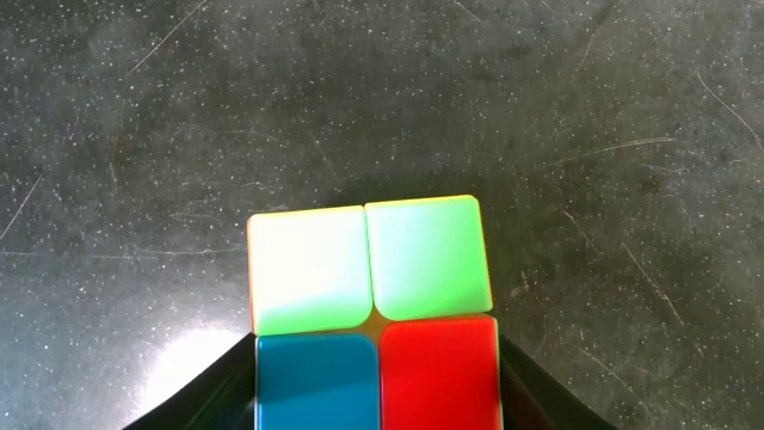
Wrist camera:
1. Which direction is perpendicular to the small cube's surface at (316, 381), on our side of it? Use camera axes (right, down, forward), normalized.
[0.05, -0.12, -0.99]
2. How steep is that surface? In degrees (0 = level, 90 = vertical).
2°
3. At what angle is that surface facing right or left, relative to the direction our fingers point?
4° right
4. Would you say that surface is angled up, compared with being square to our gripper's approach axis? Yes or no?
yes
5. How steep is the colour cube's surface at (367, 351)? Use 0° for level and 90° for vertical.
2°
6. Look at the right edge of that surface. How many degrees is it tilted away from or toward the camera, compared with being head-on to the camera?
2° away
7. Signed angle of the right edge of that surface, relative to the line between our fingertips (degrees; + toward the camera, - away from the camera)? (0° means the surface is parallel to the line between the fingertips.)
-4
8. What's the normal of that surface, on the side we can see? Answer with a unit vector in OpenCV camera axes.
[0.07, -0.17, -0.98]
